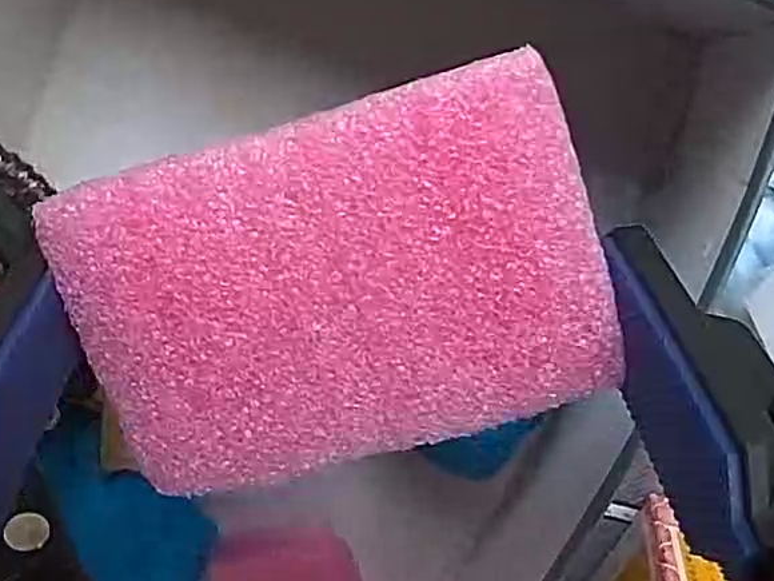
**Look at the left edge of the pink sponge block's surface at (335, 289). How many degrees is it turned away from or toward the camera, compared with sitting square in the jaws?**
3 degrees away from the camera

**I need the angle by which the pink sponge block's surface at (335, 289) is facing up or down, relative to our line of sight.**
13 degrees down

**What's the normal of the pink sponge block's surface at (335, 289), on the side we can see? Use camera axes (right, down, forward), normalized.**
(0.01, 0.23, -0.97)

